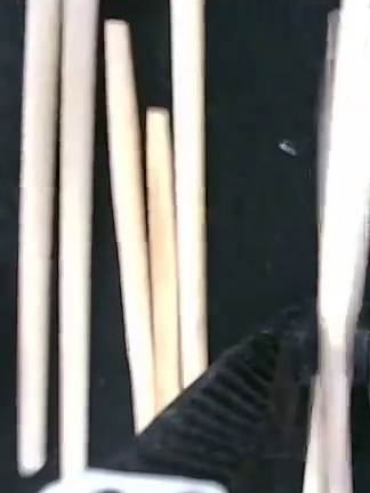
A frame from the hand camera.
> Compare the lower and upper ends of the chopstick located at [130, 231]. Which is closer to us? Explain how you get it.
Ends: lower [145, 430]; upper [114, 21]
Axis, upper to lower (right, down, forward): x=0.04, y=0.95, z=0.31
Result: Upper
